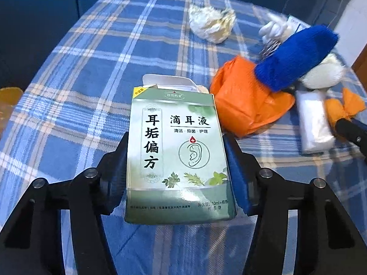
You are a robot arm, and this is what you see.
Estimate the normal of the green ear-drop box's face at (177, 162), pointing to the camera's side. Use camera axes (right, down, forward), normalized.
[0.17, -0.43, -0.89]

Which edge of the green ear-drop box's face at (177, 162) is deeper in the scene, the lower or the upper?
upper

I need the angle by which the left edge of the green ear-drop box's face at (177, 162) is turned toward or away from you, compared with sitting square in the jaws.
8 degrees toward

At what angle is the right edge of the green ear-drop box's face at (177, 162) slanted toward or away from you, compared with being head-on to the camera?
9 degrees away

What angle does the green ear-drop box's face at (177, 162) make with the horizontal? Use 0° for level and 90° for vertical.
1 degree

